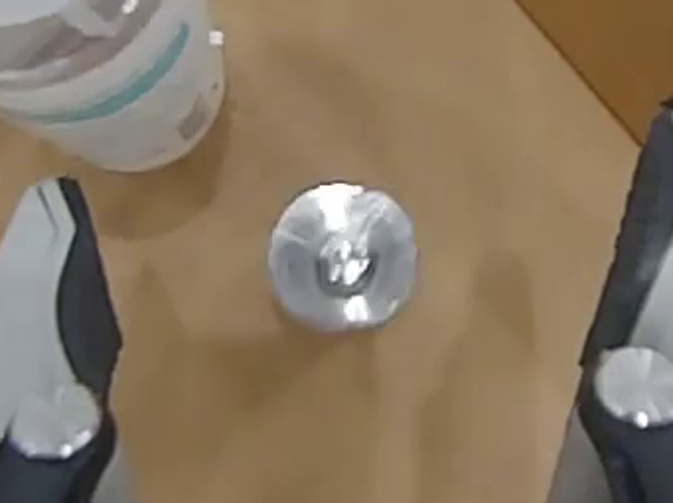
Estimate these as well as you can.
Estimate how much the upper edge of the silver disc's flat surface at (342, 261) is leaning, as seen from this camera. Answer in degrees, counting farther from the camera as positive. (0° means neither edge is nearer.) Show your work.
Normal (right, down, forward): x=0.04, y=-0.08, z=-1.00
Result: 4
